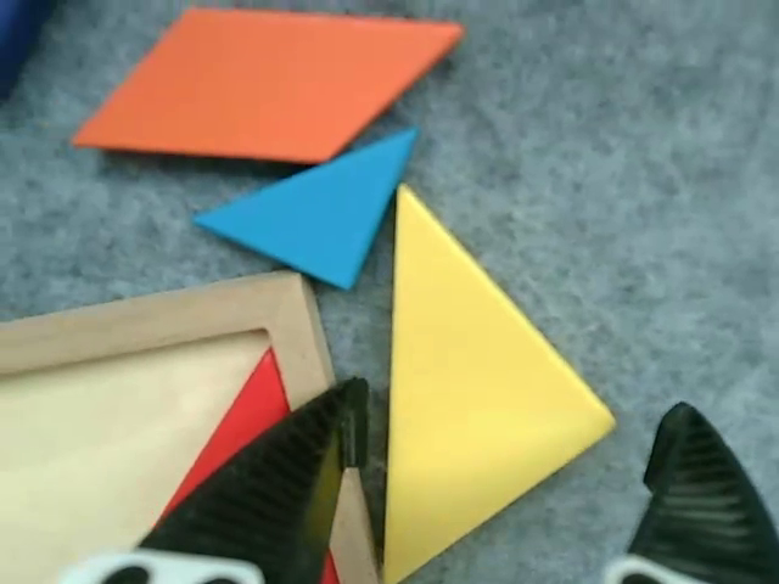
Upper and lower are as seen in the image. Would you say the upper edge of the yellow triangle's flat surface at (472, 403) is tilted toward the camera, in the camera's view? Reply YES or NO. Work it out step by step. Normal (right, down, forward): (-0.05, 0.27, -0.96)
Result: YES
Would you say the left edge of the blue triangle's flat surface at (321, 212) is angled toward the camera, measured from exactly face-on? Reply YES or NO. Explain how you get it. Normal (right, down, forward): (-0.07, 0.26, -0.96)
Result: NO
